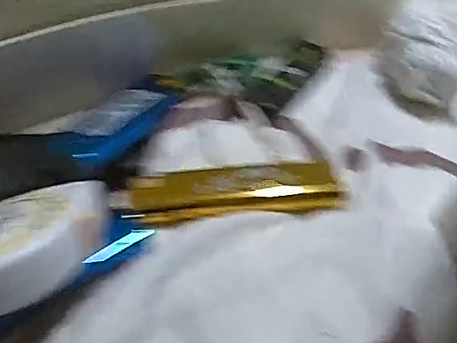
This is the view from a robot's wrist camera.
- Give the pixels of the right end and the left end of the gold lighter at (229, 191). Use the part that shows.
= (342, 182) and (117, 205)
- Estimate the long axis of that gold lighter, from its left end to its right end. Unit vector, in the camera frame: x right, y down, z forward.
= [0.96, -0.09, 0.25]
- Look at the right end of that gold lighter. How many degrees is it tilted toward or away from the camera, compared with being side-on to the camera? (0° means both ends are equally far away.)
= 15 deg away from the camera
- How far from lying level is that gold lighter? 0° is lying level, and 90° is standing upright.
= 2 deg
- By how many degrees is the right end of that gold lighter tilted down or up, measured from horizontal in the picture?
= 6 deg up
